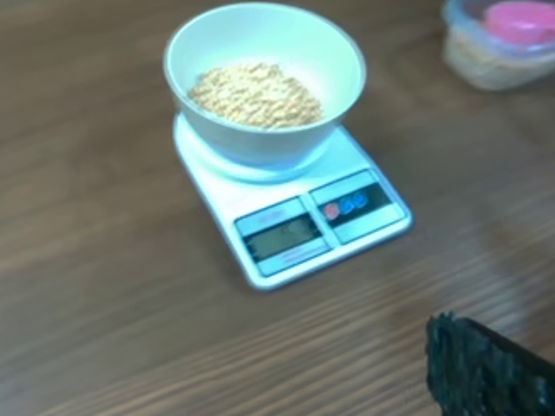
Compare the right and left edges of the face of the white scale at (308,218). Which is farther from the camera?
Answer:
right
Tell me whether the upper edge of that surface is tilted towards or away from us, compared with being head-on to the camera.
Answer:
away
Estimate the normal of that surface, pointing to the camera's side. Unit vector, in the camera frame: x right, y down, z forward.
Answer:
(0.18, -0.47, -0.87)
